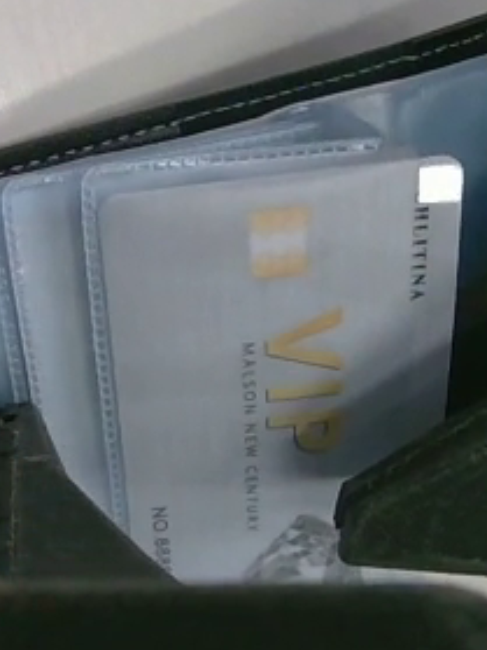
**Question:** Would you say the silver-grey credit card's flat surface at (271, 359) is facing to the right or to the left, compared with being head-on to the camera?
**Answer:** Right

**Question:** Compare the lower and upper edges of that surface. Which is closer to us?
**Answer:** Upper

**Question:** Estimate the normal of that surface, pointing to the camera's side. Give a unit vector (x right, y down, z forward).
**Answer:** (0.17, 0.44, -0.88)

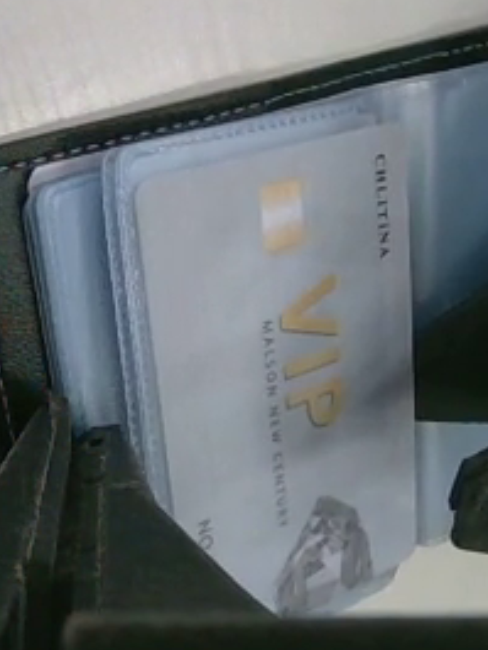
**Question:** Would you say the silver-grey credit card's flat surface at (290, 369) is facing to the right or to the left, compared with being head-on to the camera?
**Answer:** Right

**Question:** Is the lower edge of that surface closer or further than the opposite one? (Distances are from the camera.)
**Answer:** Further

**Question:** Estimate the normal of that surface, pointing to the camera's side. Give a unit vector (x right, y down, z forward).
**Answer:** (0.61, 0.18, -0.77)

